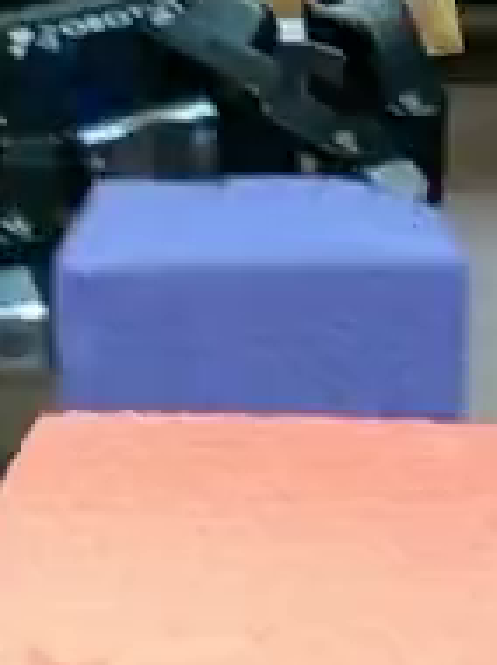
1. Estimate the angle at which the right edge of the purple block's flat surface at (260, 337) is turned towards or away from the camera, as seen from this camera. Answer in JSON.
{"direction": "away", "degrees": 3}
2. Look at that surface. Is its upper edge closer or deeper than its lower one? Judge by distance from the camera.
closer
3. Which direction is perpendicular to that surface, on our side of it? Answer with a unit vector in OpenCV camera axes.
x=0.04, y=0.35, z=-0.94
